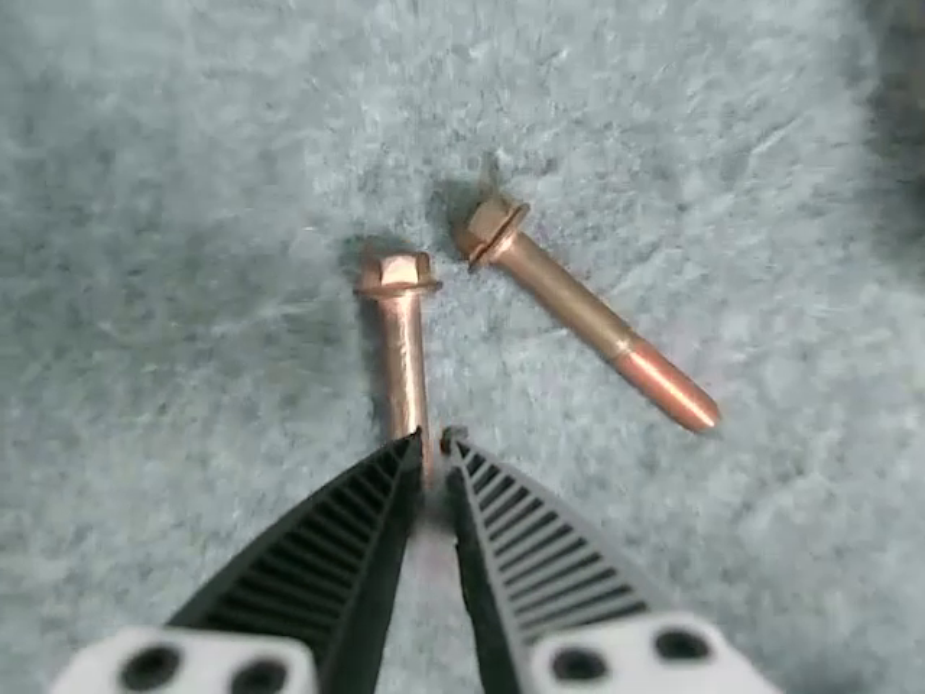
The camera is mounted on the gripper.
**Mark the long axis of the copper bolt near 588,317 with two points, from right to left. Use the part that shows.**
713,426 and 471,213

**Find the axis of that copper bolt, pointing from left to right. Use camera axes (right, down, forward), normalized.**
[0.75, 0.65, 0.07]

